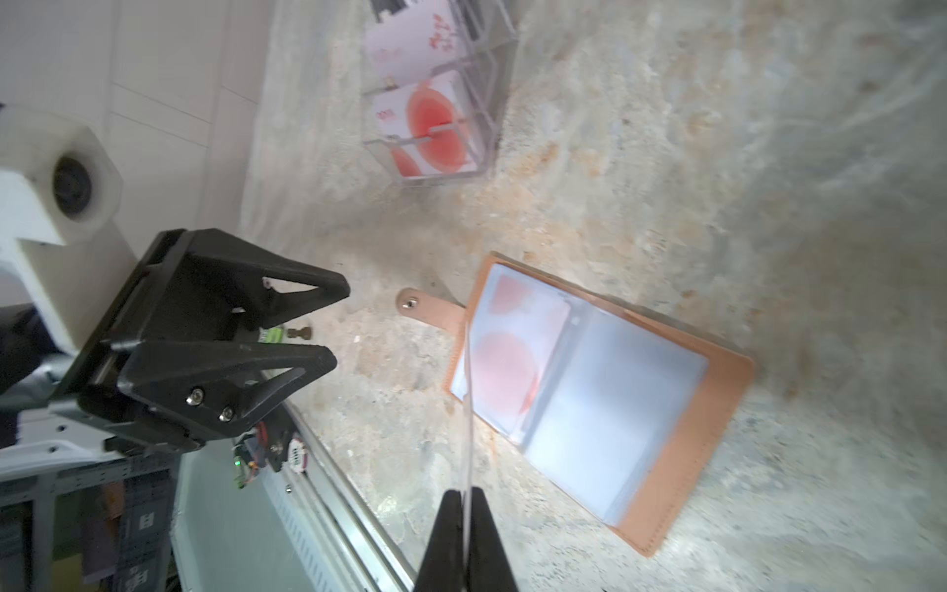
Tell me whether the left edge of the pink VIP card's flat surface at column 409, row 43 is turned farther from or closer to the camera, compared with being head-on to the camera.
farther
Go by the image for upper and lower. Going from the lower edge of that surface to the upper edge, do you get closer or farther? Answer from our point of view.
closer
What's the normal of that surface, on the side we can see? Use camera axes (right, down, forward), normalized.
(-0.57, 0.53, -0.63)
